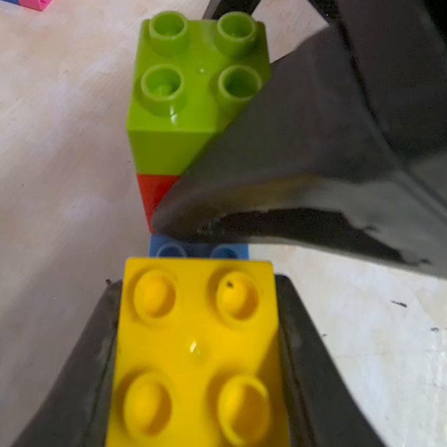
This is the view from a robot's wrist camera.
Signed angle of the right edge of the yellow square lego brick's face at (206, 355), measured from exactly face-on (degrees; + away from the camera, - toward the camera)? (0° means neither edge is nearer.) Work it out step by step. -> Normal (right, down, forward): (0.11, -0.24, -0.96)
Result: 4
